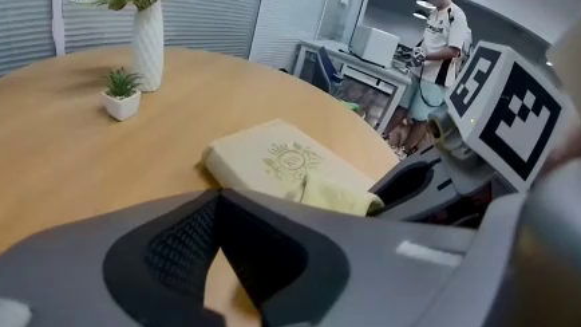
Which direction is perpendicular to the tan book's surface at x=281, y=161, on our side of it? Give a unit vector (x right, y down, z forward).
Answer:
[0.33, -0.71, -0.63]
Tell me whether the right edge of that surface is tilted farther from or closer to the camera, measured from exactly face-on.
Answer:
farther from the camera
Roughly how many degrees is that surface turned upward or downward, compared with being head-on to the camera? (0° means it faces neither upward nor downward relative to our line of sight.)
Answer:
upward by 48 degrees
